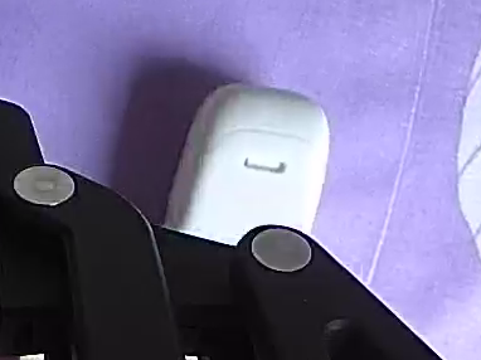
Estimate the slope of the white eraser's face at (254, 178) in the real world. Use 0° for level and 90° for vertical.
3°

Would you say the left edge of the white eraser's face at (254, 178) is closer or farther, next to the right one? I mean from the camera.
closer

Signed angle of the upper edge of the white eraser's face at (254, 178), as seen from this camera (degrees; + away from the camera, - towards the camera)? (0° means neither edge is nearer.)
-7

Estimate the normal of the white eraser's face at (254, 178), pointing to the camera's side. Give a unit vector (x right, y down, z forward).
[0.23, 0.13, -0.96]

